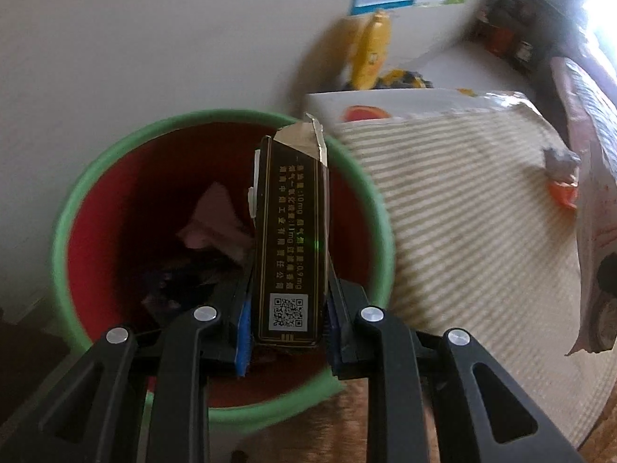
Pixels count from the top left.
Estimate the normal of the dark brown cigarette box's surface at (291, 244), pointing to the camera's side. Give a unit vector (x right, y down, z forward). [-0.03, -0.17, -0.99]
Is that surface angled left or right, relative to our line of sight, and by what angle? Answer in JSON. {"direction": "left", "degrees": 5}
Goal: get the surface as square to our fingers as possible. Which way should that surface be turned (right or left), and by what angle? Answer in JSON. {"turn": "right", "degrees": 7}
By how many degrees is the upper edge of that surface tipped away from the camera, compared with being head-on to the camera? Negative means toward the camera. 7
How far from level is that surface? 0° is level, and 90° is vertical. 20 degrees
